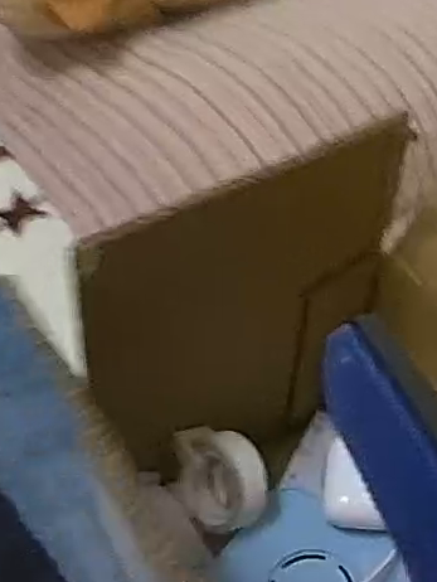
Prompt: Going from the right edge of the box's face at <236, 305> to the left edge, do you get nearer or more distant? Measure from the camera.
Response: nearer

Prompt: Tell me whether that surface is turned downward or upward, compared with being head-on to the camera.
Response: down

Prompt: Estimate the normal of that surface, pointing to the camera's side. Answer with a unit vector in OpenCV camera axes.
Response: (0.51, 0.64, -0.57)

